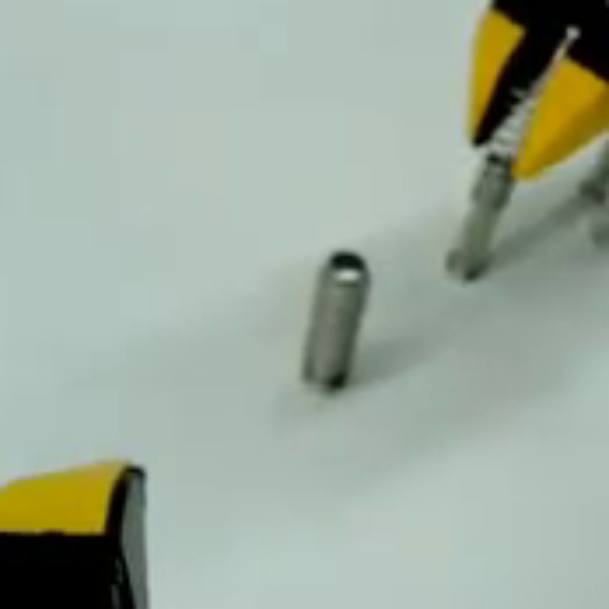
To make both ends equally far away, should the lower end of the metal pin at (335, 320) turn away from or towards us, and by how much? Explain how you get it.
Ends: lower (322, 387); upper (349, 252)
Axis, upper to lower (right, down, forward): [-0.10, 0.65, 0.75]
Result: turn it 50° towards us

